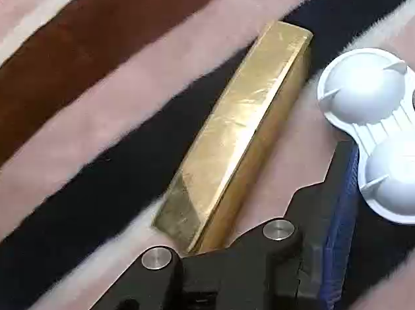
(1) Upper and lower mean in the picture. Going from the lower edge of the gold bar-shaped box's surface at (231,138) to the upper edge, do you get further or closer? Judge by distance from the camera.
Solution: further
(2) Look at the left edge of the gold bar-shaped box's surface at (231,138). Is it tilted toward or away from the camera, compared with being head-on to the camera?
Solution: away
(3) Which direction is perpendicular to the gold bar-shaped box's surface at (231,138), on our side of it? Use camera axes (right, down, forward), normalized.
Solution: x=-0.34, y=-0.34, z=-0.88
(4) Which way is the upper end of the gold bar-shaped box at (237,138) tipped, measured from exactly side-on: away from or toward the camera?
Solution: away
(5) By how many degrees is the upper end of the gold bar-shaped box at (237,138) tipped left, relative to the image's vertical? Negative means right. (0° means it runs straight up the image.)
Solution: -29
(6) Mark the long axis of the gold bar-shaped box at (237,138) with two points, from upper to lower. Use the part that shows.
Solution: (302,27) and (179,252)
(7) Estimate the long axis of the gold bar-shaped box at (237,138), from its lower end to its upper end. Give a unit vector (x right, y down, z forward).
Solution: x=0.50, y=-0.85, z=0.15
